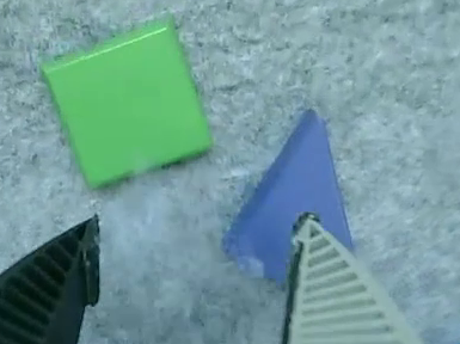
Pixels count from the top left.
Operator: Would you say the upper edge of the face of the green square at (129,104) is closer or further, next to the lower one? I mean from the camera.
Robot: closer
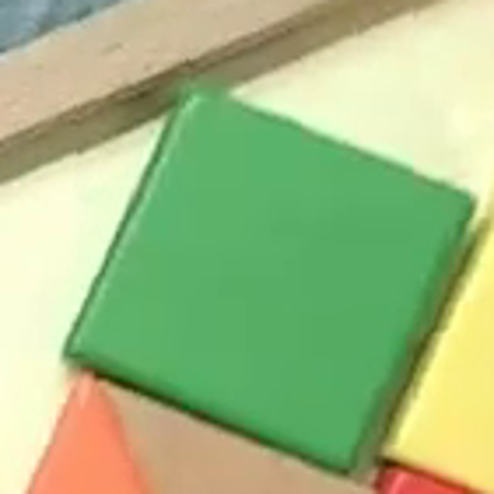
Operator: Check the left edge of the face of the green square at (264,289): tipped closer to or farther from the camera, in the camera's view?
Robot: closer
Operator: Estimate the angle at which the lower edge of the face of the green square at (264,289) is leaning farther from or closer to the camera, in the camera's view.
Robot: 8 deg closer
